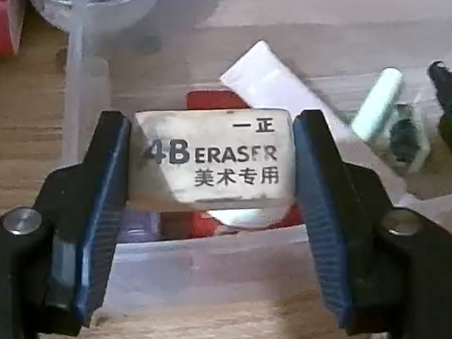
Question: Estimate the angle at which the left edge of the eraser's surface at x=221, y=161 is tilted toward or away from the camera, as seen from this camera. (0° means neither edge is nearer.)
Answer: 3 deg toward the camera

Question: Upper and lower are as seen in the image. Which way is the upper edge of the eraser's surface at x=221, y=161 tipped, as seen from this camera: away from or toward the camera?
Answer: away from the camera

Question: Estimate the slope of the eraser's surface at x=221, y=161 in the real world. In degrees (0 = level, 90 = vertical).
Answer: 22 deg

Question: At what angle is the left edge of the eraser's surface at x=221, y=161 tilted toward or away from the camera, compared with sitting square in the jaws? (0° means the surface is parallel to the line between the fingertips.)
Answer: 2 deg toward the camera

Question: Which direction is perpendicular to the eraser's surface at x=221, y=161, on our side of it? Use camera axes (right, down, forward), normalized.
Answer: x=0.07, y=-0.26, z=-0.96

